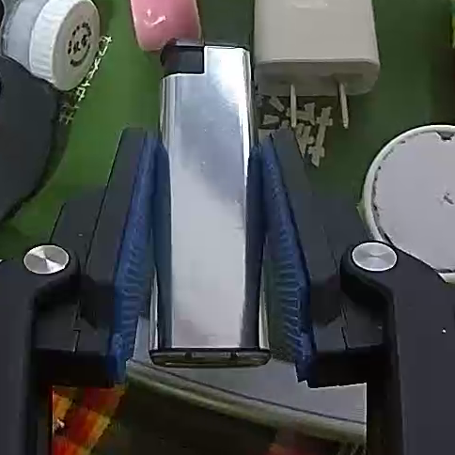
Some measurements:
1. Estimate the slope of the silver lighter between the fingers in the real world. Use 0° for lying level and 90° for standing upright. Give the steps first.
Ends: upper (208, 42); lower (207, 367)
Axis, lower to upper (right, down, forward): [-0.01, -0.98, 0.21]
Up: [-0.06, -0.28, -0.96]
Result: 4°.
